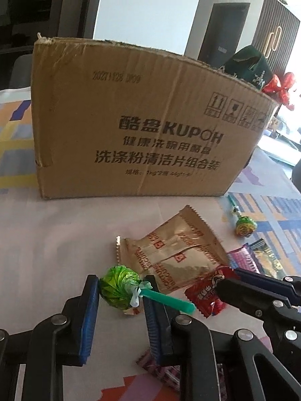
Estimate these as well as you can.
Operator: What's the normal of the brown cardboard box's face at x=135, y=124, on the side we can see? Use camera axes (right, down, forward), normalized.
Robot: [0.27, 0.74, -0.62]
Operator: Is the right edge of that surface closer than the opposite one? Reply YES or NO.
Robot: NO
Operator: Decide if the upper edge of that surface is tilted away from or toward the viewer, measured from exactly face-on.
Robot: Toward the viewer
